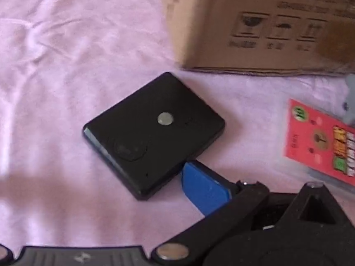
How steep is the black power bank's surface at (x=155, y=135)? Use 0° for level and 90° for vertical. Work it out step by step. Normal (right, down, forward): x=0.24, y=-0.46, z=-0.86
Up: x=0.23, y=-0.48, z=-0.84
Result: 1°
